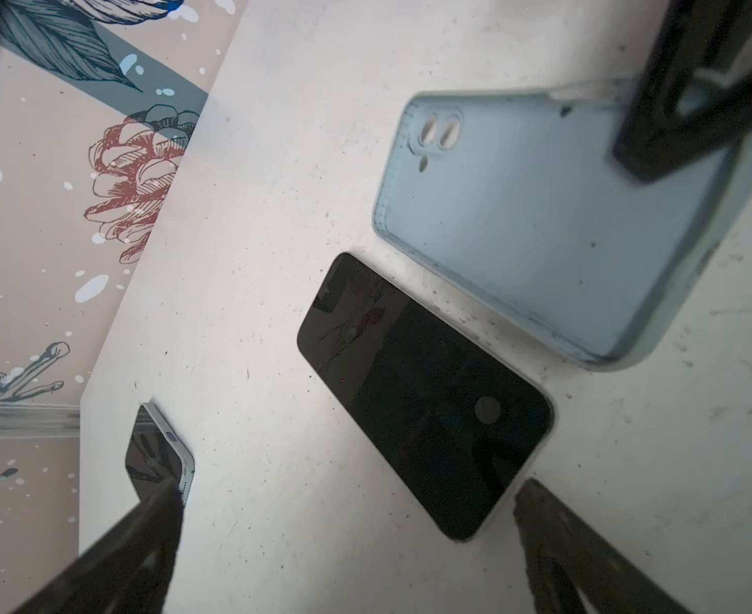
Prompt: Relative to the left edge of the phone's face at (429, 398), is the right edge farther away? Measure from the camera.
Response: No

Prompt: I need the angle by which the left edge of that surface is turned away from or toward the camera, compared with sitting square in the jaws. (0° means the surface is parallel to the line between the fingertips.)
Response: Away by 42 degrees

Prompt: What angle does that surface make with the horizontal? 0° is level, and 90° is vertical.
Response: 2 degrees

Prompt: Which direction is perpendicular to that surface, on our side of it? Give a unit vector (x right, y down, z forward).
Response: x=-0.59, y=-0.22, z=-0.77

